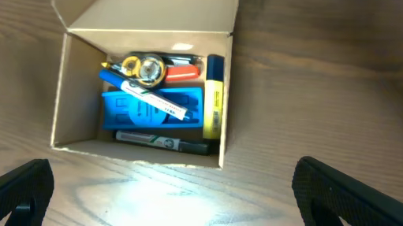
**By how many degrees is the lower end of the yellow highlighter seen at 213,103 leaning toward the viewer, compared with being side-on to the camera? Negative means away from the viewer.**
3

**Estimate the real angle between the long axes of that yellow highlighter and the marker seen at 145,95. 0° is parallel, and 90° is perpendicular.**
68°

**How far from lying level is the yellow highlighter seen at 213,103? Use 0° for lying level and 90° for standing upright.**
0°

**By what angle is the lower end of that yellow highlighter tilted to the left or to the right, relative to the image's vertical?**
Left by 3°

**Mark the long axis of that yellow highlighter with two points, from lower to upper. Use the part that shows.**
210,152 and 216,55

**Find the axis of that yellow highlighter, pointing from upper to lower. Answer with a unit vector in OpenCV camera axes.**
(-0.07, 1.00, -0.01)

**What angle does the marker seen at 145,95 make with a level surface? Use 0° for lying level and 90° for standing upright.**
0°

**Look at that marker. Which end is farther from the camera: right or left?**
Left

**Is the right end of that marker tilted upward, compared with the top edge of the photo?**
Nope

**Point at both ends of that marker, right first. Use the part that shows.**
190,118 and 100,72

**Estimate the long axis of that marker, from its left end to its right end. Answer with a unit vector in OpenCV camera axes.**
(0.89, 0.44, -0.10)

